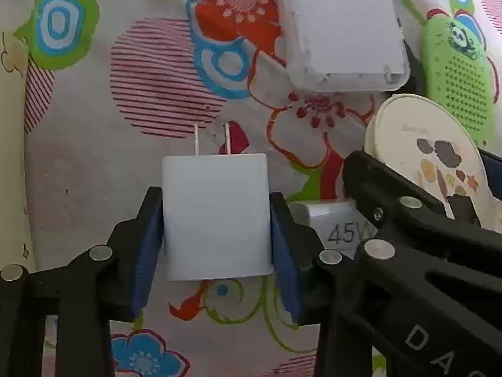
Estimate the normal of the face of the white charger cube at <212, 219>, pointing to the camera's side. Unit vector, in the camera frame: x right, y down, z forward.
x=0.15, y=-0.05, z=-0.99

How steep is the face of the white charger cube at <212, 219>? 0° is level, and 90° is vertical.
5°.

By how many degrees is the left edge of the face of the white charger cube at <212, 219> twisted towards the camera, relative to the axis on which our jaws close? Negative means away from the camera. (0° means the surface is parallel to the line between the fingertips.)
1

